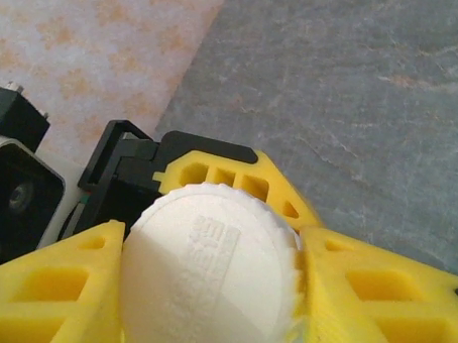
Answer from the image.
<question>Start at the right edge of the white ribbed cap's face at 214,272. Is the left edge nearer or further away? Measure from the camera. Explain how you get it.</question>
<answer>Normal (right, down, forward): x=-0.12, y=-0.22, z=-0.97
Result: Further away</answer>
